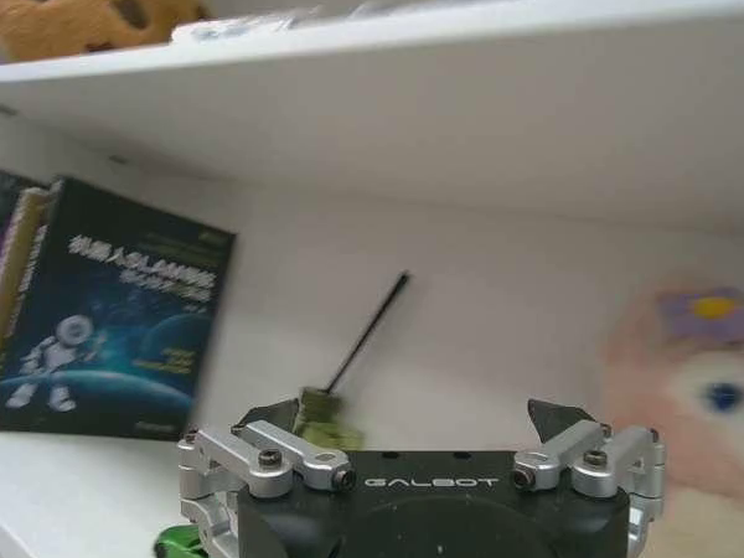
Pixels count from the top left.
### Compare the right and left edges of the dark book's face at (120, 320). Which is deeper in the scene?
right

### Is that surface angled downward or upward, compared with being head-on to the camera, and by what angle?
4° down

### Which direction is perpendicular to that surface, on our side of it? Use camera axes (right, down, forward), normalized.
[0.64, -0.01, -0.77]

